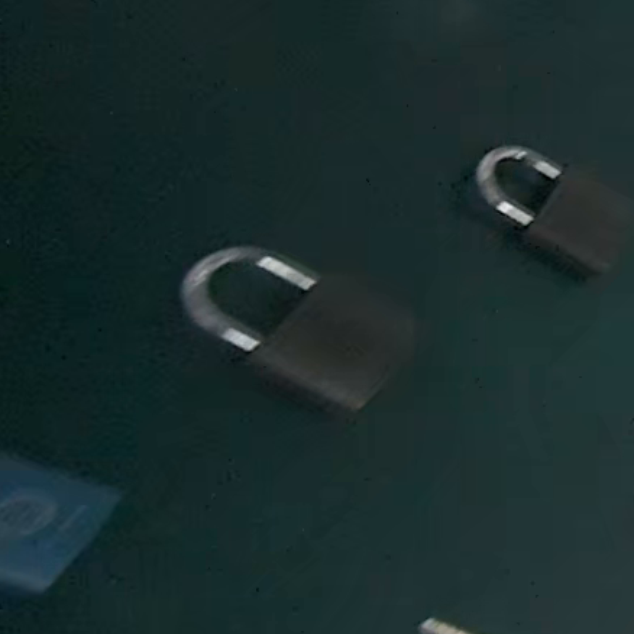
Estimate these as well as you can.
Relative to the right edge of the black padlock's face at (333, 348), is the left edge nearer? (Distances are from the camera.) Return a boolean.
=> True
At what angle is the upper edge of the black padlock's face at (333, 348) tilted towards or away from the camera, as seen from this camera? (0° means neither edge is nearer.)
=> Away from the camera by 18 degrees
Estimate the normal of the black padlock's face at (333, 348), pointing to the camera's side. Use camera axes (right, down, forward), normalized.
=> [0.38, -0.30, -0.88]
